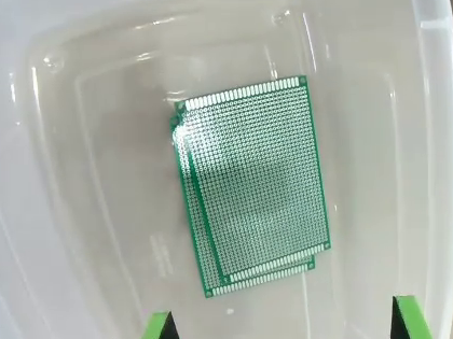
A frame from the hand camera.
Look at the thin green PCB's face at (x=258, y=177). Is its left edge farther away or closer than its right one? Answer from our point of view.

closer

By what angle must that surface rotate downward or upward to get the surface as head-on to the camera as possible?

turn it upward by 15 deg

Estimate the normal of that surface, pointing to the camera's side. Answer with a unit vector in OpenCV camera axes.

(0.19, 0.23, -0.95)

